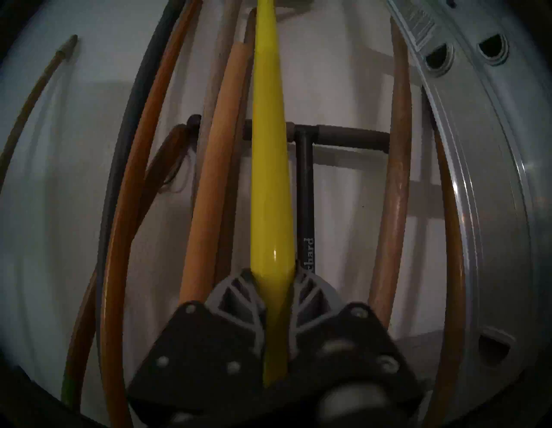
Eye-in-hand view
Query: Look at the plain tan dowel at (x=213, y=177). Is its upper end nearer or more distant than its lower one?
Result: more distant
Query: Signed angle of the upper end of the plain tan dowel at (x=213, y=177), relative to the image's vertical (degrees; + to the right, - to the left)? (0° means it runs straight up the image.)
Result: 11
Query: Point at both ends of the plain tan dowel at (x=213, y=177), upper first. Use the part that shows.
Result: (x=243, y=43) and (x=192, y=304)
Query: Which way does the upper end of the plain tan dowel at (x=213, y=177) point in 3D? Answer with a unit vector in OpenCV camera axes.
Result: x=0.07, y=-0.95, z=0.29
